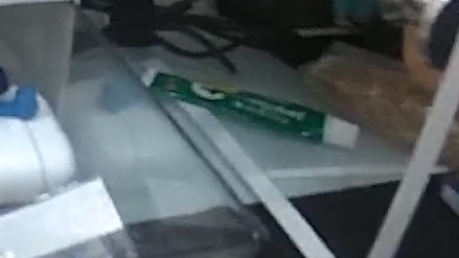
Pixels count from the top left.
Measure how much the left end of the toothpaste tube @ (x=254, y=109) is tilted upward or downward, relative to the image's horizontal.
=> 16° up
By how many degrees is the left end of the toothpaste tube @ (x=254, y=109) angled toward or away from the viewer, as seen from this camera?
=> 1° toward
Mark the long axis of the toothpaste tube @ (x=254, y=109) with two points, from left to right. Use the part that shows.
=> (x=150, y=82) and (x=357, y=139)
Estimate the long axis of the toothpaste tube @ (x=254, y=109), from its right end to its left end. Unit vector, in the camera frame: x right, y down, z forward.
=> x=-0.97, y=-0.25, z=0.00
